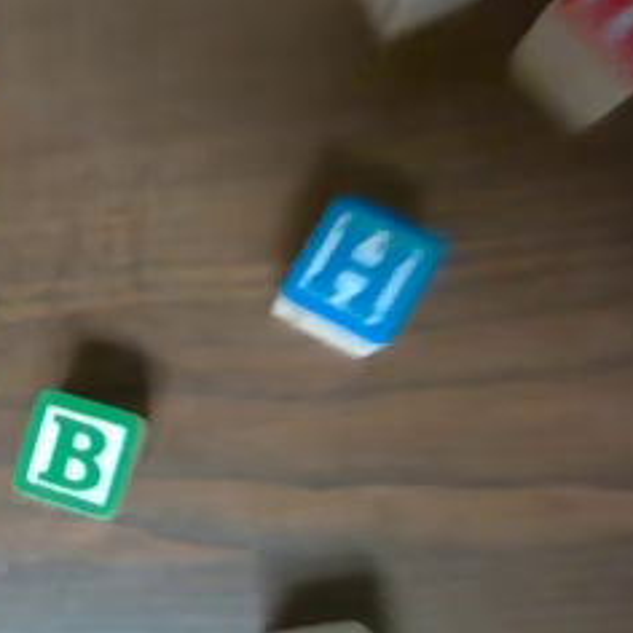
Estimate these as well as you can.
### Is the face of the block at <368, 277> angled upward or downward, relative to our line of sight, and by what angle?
12 degrees up

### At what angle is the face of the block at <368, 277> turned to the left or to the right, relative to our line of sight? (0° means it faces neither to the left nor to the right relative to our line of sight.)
8 degrees right

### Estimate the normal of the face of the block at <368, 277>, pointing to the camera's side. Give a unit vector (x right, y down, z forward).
[0.08, -0.16, -0.98]

